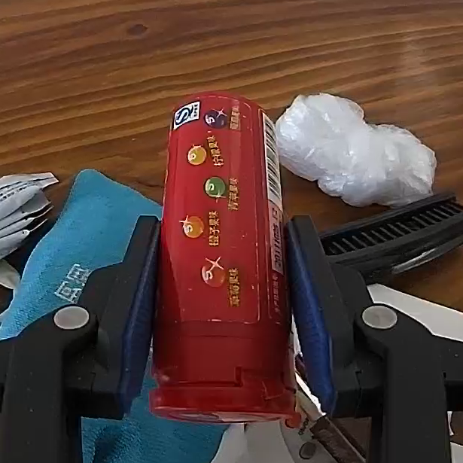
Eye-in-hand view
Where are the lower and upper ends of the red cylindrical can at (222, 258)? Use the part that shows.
(220, 422) and (223, 92)
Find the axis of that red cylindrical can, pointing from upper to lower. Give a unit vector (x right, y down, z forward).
(0.00, 0.91, -0.41)
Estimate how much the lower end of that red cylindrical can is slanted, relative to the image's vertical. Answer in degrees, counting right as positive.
-1
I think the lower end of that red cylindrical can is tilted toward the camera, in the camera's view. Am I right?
yes
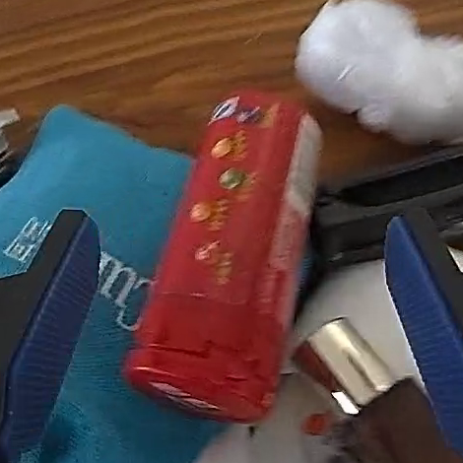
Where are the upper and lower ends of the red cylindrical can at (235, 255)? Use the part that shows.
(276, 96) and (193, 413)
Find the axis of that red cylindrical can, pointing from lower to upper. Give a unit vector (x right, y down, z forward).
(0.22, -0.80, 0.55)
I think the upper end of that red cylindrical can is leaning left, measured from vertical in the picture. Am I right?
no
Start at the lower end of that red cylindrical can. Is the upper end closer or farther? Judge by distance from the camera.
farther
